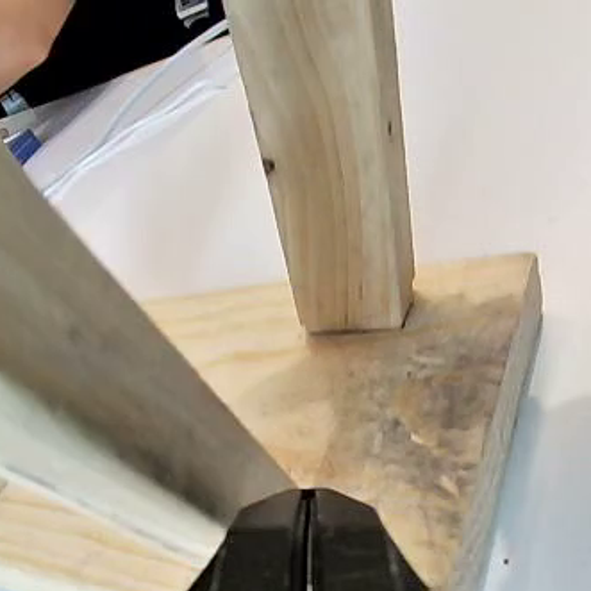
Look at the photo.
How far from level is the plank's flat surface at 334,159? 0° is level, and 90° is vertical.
75 degrees.
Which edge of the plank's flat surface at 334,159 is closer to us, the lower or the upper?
The upper edge.
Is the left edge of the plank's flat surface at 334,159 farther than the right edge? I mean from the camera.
Yes.
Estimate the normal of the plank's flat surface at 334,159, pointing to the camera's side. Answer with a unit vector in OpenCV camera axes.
x=-0.30, y=0.38, z=-0.88
